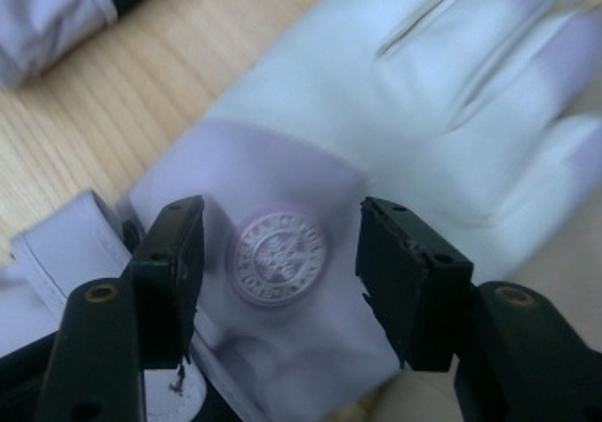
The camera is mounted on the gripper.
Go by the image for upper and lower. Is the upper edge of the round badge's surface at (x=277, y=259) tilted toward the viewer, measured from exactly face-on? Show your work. Normal (right, down, forward): [0.26, 0.23, -0.94]
Result: yes
